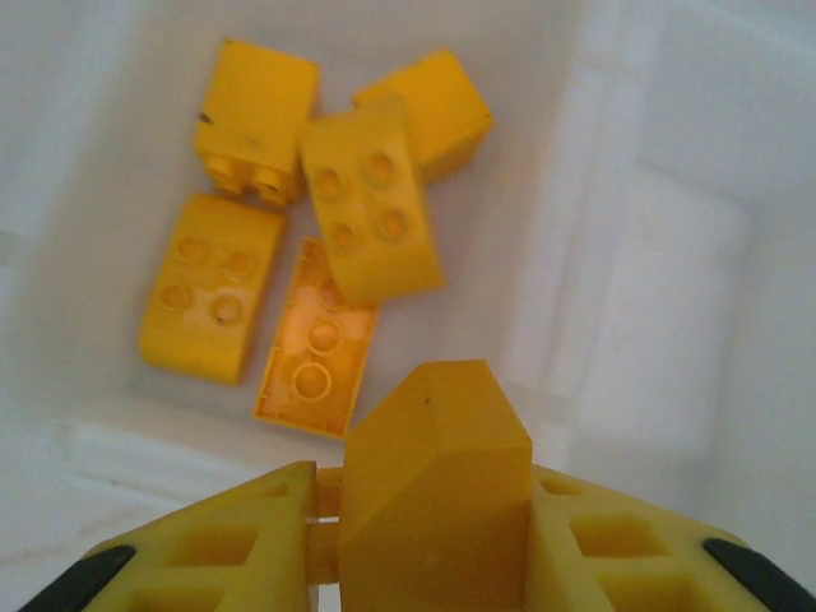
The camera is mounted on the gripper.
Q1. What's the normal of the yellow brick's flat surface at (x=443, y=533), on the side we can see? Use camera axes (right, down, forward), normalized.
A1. [-0.01, 0.25, -0.97]

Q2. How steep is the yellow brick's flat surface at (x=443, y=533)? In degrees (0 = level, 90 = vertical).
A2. 23 degrees

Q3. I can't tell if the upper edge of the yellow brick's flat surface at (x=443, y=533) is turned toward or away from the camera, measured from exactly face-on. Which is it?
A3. Toward

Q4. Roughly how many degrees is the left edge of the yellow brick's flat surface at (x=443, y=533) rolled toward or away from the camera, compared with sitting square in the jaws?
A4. 0 degrees

